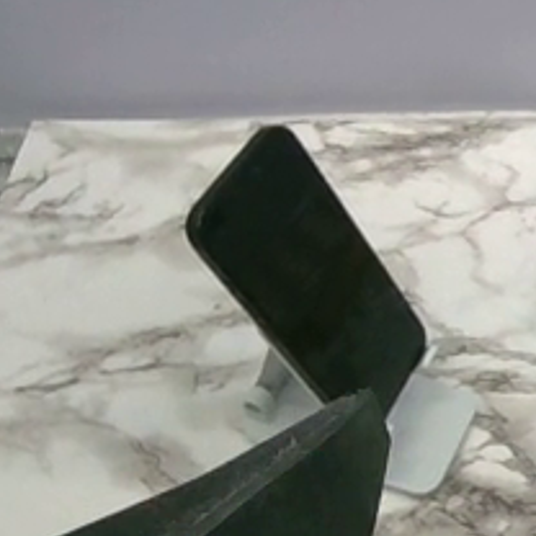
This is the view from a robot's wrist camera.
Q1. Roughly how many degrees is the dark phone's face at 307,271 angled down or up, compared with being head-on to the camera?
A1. 0 degrees

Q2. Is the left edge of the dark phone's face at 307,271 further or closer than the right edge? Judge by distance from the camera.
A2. Closer

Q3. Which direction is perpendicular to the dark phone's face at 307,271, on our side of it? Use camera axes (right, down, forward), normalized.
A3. [0.68, 0.00, -0.73]

